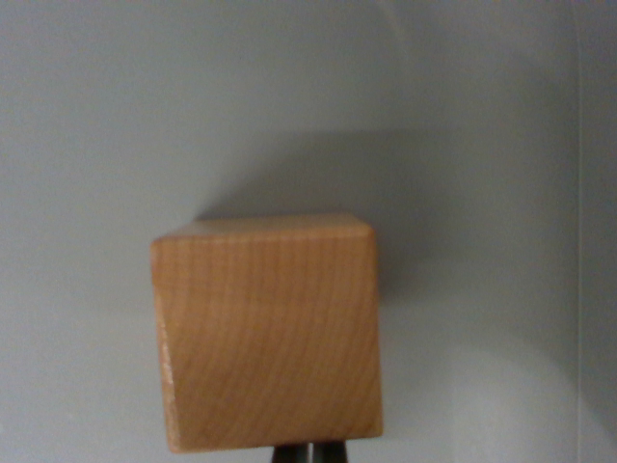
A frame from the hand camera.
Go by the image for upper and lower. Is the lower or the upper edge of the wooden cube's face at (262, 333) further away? The lower edge.
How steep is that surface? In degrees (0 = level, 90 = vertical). 1°.
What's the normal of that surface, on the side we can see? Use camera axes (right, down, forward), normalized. x=0.01, y=0.10, z=-0.99
